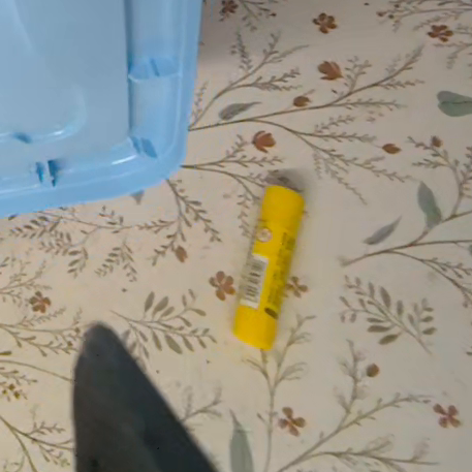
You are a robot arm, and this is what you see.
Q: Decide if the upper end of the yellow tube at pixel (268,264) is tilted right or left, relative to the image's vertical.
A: right
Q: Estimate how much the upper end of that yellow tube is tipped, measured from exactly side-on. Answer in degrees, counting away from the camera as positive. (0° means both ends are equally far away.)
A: 15
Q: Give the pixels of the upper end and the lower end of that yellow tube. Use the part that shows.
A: (287,187) and (248,345)
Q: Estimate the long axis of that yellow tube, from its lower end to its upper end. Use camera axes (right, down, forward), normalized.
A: [0.31, -0.91, 0.28]
